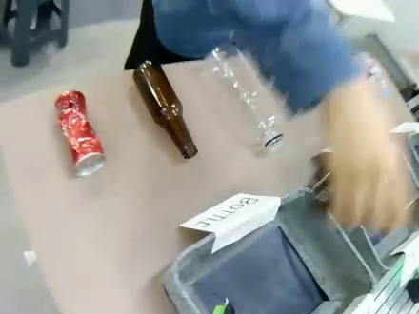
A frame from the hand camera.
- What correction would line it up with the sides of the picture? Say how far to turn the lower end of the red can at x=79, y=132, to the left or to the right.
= turn it to the left by 21°
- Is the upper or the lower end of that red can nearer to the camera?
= the lower end
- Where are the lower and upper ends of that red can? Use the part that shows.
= x=95, y=171 and x=65, y=92
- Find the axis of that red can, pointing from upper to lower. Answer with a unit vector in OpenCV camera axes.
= (0.47, 0.84, -0.28)
